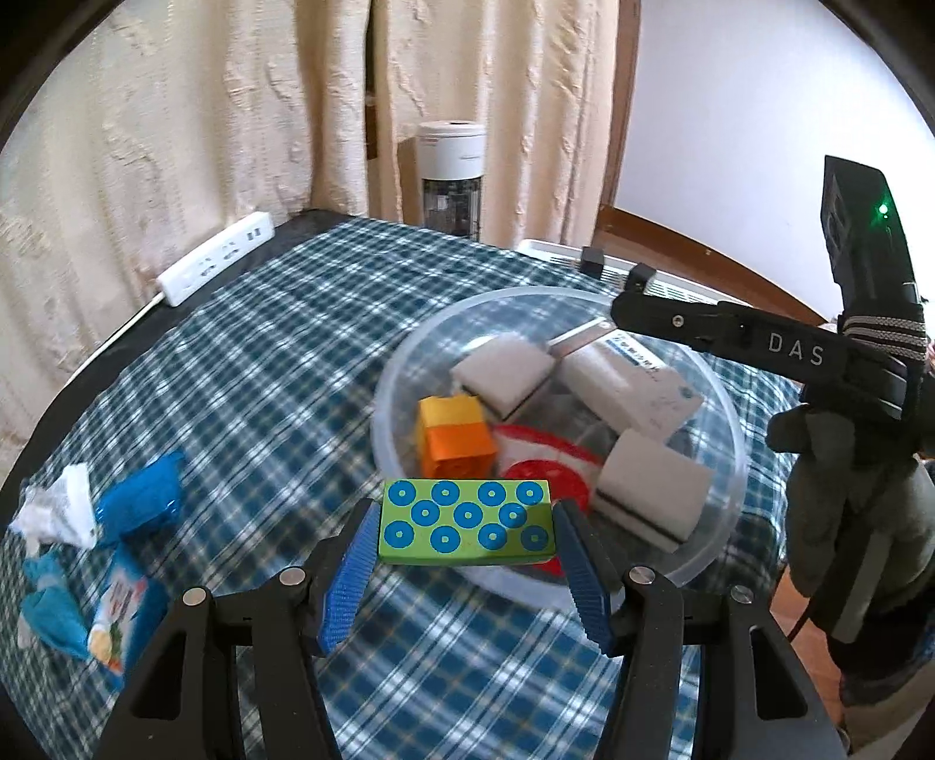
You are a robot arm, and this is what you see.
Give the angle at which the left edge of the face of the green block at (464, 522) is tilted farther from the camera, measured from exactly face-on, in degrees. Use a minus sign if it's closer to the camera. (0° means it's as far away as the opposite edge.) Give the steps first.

Normal (right, down, forward): [0.05, -0.65, -0.76]
Result: -3

